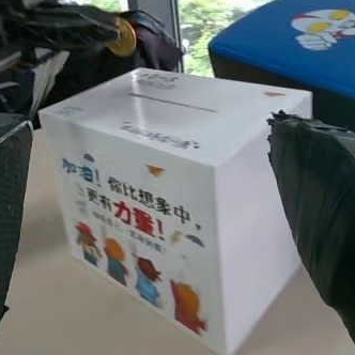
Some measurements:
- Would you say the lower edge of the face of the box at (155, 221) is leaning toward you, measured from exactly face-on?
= nope
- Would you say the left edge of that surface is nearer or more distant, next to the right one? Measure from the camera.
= more distant
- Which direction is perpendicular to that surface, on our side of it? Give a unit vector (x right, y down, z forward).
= (-0.62, 0.43, -0.66)
